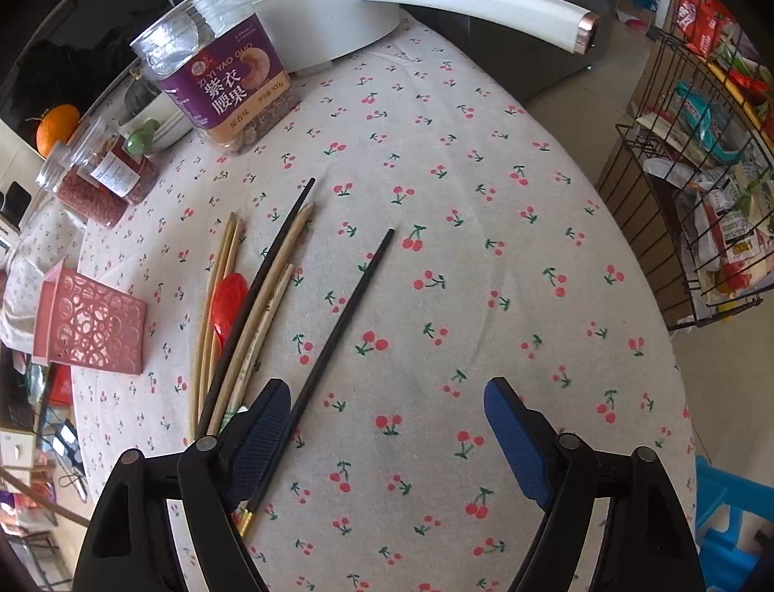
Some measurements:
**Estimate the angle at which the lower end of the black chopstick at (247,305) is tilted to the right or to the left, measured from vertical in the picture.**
left by 24°

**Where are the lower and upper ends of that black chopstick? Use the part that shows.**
(199,439) and (314,178)

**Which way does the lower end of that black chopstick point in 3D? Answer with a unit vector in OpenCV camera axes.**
x=-0.36, y=0.90, z=-0.24

